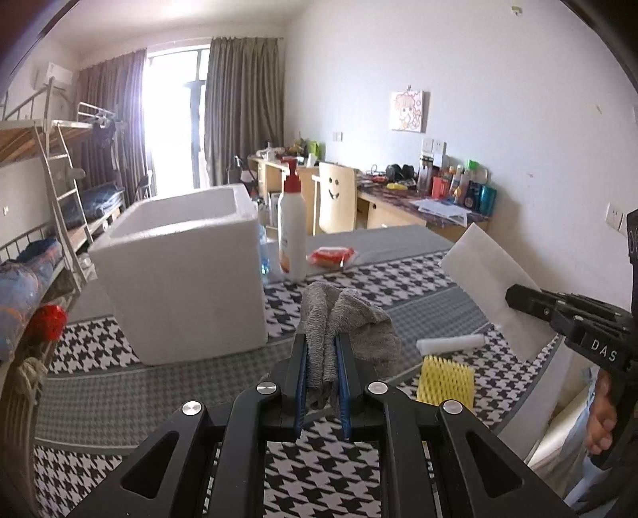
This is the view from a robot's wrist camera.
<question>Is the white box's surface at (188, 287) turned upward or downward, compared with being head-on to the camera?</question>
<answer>down</answer>
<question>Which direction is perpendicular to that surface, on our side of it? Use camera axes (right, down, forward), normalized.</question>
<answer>[0.37, 0.46, -0.81]</answer>
